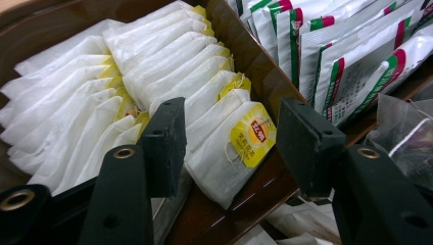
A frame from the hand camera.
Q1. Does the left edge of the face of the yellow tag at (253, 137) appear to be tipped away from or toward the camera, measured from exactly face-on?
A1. toward

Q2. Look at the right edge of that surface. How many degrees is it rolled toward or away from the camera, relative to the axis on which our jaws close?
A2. 31° away

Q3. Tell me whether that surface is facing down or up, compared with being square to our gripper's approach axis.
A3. up

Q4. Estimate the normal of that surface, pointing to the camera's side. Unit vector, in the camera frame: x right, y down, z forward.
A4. (0.52, -0.04, -0.85)

